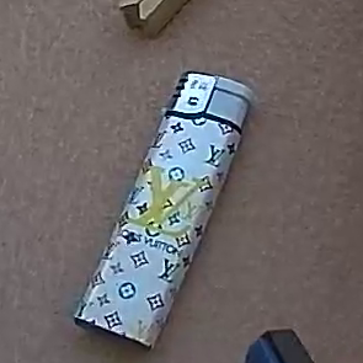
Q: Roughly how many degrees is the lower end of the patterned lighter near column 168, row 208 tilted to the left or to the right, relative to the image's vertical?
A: 24° left.
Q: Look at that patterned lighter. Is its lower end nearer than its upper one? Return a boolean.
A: True
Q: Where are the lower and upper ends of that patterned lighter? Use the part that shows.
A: column 108, row 339 and column 224, row 76
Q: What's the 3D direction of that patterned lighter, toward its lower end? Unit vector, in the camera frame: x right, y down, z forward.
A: [-0.38, 0.86, -0.34]
